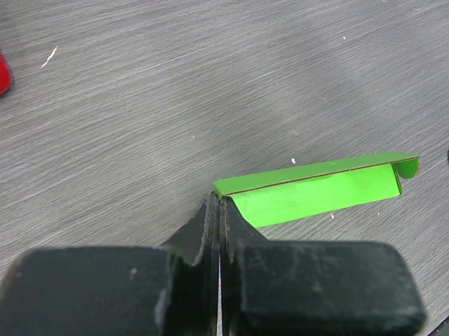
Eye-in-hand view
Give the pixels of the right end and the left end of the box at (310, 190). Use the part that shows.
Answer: (423, 169) and (216, 207)
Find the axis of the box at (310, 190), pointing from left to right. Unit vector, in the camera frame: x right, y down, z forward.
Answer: [0.96, -0.14, 0.24]
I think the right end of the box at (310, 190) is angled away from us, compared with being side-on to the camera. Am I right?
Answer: yes
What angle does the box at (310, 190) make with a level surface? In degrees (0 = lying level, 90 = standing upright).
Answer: 0 degrees
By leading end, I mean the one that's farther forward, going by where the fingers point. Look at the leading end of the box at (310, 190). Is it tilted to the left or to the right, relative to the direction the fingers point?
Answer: right
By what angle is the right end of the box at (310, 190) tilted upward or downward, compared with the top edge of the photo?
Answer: up by 10 degrees
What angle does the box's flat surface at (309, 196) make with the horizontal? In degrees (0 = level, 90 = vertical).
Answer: 15 degrees
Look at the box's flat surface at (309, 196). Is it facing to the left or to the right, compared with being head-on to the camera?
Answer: right
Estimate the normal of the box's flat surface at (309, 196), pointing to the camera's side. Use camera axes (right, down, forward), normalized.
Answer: [0.23, -0.02, -0.97]
